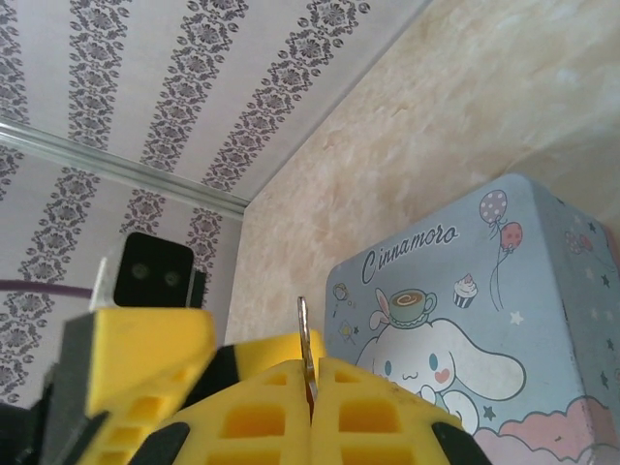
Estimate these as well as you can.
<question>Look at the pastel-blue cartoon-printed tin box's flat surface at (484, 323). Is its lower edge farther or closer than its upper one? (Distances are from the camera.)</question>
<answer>closer</answer>
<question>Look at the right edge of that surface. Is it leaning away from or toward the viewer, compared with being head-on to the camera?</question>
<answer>toward</answer>
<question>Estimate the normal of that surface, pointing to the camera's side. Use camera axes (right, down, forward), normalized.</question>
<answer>(-0.86, -0.26, -0.43)</answer>
